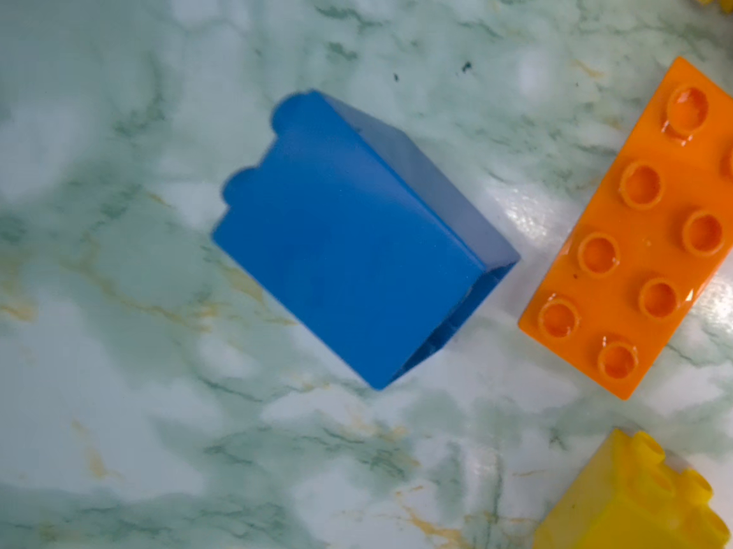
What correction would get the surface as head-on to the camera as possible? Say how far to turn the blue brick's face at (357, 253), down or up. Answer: Turn it up by 4°.
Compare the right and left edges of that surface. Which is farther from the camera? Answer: The left edge.
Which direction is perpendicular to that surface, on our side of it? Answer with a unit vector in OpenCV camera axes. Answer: [-0.46, 0.10, -0.88]
